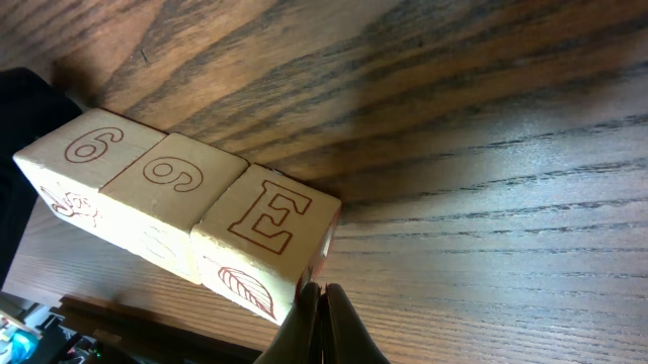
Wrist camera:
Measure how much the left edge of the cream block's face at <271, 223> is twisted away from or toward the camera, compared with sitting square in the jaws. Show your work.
Normal (right, down, forward): [0.17, -0.69, -0.70]
Line between the fingertips: [1.00, 0.01, 0.00]
Result: Toward the camera by 9 degrees.
